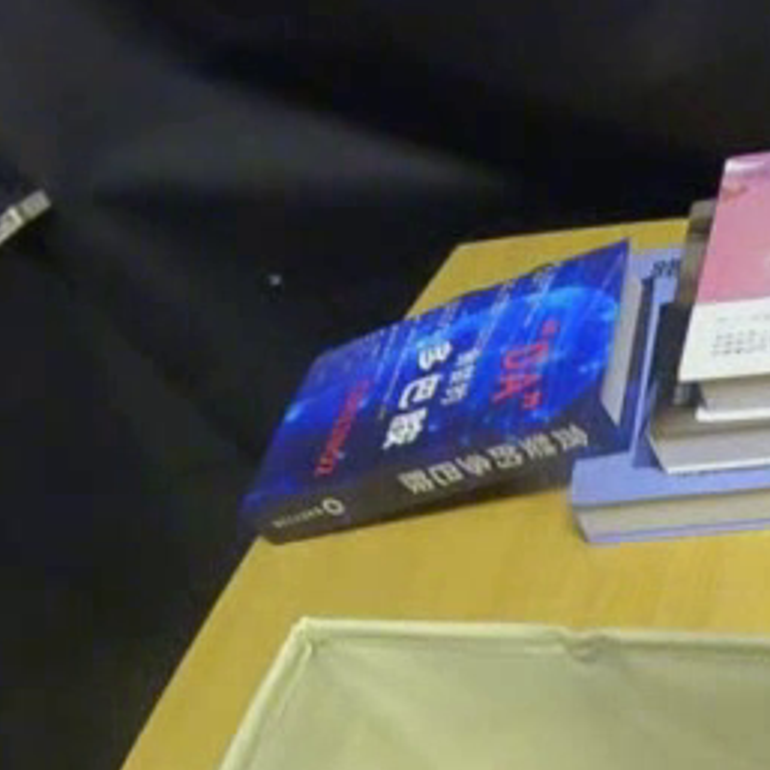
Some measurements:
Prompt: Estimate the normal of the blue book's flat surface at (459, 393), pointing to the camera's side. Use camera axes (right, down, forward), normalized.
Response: x=-0.59, y=-0.67, z=-0.45

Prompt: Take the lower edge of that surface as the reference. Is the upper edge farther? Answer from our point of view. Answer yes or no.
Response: Yes.

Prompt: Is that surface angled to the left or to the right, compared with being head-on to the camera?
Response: Left.

